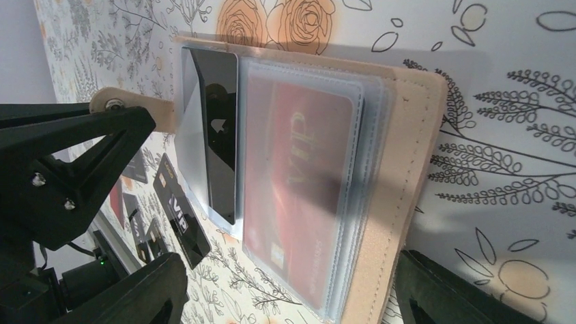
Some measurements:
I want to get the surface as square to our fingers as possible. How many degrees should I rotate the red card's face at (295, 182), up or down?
Turn it down by 9°.
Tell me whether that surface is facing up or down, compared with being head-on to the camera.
Down.
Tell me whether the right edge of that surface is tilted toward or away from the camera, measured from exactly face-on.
Toward.
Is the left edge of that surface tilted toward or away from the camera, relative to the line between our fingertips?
Away.
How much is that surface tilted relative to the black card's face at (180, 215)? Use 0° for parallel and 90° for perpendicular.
0°.
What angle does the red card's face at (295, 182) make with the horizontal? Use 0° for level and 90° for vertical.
0°.
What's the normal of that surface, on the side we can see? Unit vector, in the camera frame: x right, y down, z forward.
x=-0.71, y=0.21, z=-0.67
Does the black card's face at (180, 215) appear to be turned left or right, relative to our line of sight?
Left.
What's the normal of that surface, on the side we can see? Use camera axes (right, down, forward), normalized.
x=-0.71, y=0.20, z=-0.67
